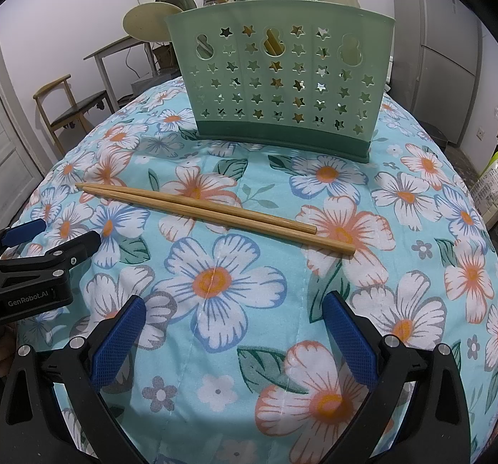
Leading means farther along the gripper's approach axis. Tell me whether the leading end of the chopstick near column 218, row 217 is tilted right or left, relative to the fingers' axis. left
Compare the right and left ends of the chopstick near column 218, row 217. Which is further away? the left end
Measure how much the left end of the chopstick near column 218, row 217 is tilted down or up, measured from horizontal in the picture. up by 13°
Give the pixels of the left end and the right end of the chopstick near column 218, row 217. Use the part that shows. column 81, row 188 and column 355, row 251
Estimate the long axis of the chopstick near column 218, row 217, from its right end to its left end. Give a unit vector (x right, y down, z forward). x=-0.95, y=-0.23, z=0.21
